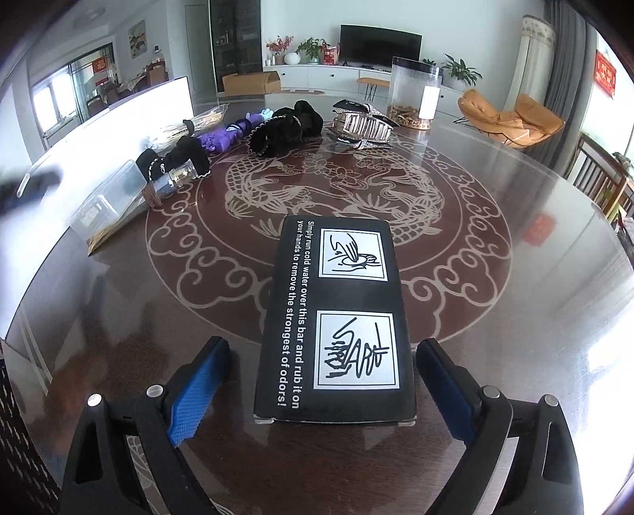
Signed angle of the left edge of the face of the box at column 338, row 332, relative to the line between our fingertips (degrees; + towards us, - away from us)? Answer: 2
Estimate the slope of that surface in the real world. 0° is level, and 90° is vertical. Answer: 2°
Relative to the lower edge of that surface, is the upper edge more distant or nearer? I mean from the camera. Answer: more distant
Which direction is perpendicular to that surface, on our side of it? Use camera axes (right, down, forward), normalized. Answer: x=0.03, y=-0.64, z=-0.77
